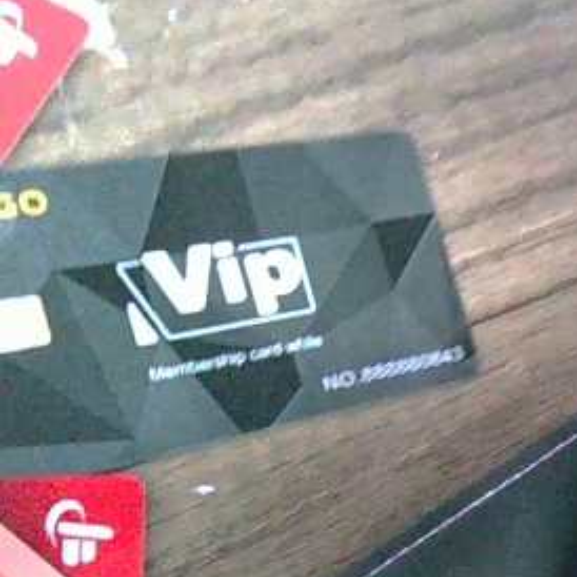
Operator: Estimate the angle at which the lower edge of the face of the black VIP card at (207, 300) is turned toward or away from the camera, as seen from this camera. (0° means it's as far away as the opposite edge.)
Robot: 15 deg toward.
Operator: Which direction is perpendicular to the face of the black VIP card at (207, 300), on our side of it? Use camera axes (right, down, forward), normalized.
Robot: [0.01, -0.28, -0.96]
